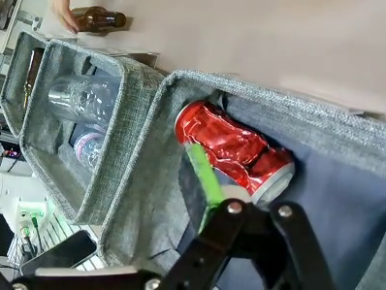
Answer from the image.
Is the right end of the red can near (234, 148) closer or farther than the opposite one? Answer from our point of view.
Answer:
Closer
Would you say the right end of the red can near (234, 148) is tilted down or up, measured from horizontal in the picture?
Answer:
Down
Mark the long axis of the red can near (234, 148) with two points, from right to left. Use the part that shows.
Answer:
(285, 188) and (183, 108)
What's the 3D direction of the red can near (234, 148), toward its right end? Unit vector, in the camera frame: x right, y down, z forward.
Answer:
x=0.60, y=0.52, z=-0.61
